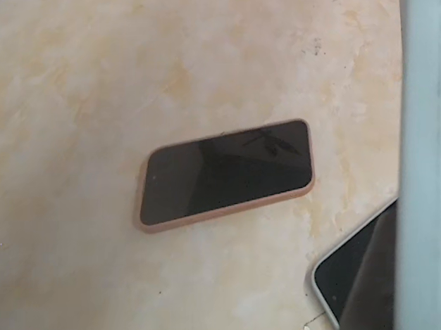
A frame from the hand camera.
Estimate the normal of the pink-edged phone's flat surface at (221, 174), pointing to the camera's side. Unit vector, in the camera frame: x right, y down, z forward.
[-0.22, -0.50, -0.84]
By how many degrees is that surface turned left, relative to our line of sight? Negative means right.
15
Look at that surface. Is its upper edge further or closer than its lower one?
further
